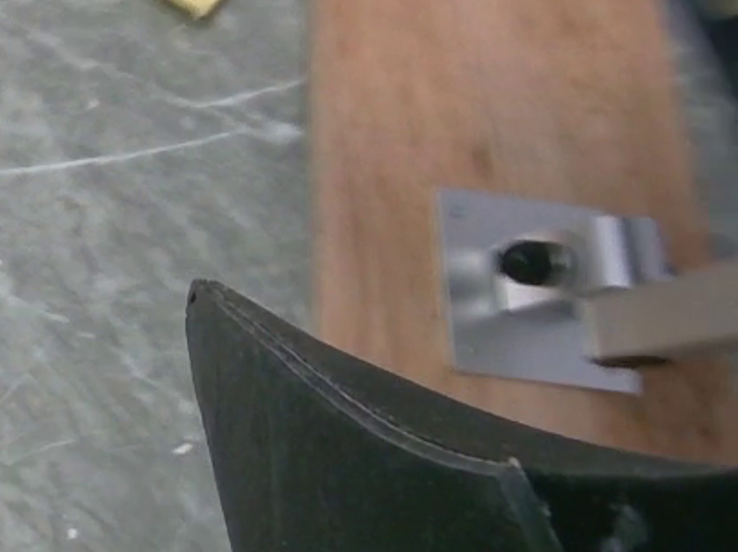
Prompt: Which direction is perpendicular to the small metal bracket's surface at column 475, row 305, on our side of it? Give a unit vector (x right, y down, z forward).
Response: [0.48, -0.26, -0.84]

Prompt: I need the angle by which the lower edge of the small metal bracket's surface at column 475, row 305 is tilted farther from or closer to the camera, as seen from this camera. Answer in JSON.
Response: {"direction": "closer", "degrees": 17}

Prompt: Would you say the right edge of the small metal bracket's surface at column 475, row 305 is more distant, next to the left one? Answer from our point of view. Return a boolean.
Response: True

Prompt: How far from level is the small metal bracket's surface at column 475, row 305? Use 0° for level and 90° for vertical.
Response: 1°.

